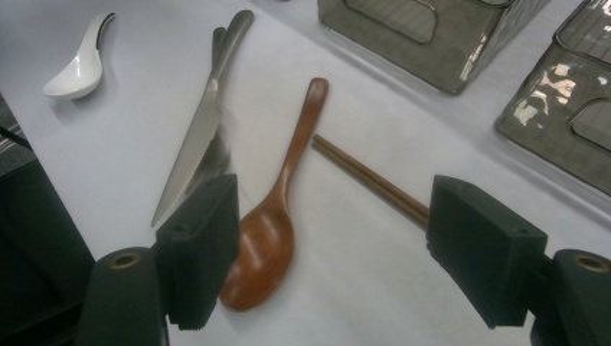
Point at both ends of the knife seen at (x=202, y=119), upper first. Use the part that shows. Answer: (x=240, y=5) and (x=166, y=229)
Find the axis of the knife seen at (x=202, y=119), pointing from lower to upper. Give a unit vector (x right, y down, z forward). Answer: x=0.05, y=-0.82, z=0.57
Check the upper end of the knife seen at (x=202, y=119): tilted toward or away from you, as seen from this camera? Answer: away
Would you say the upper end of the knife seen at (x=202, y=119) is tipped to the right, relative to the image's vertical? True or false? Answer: true
